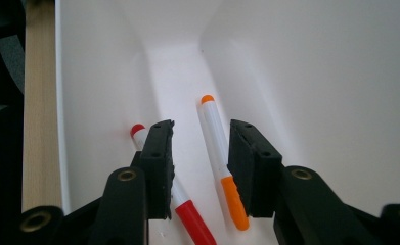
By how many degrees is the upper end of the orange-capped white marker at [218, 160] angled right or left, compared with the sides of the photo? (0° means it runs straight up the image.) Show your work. Ends: upper [204, 95]; lower [235, 232]
Result: Left by 13°
